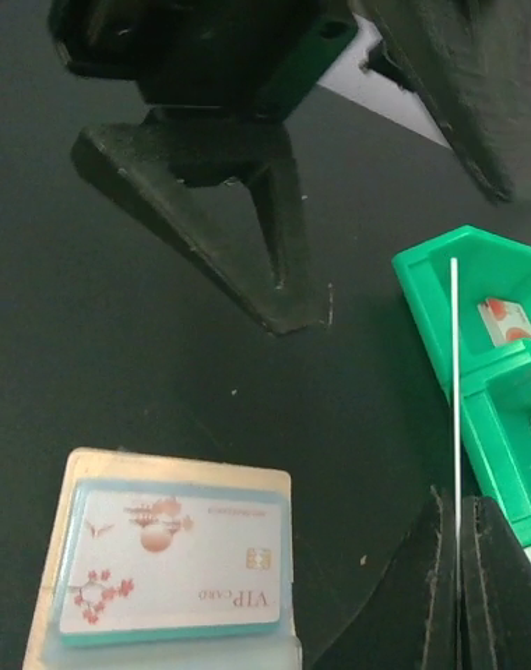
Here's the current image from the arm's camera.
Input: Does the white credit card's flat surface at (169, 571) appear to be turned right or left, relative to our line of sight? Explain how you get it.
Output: Normal (right, down, forward): (0.39, -0.54, -0.74)
Result: Right.
